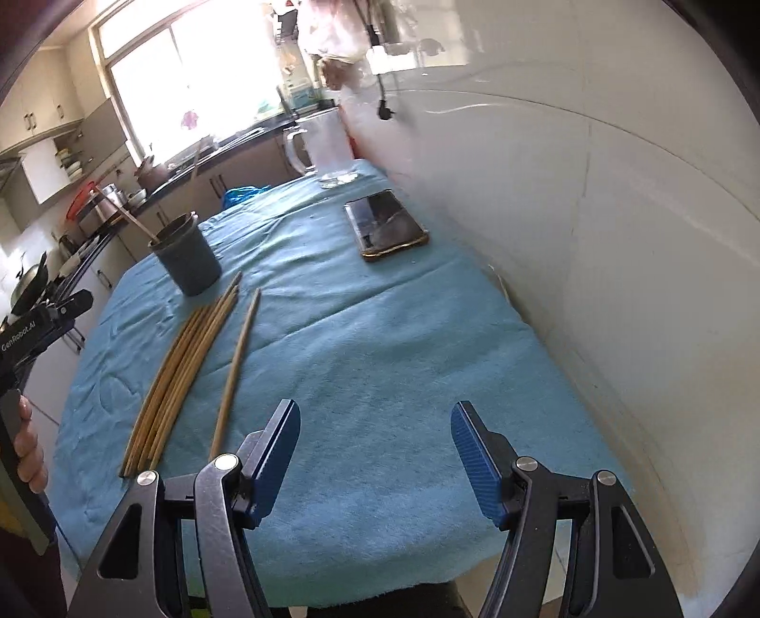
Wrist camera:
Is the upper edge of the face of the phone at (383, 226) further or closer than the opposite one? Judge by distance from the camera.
Further.
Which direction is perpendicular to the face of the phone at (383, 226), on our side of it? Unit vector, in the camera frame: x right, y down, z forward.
(-0.26, -0.65, -0.72)
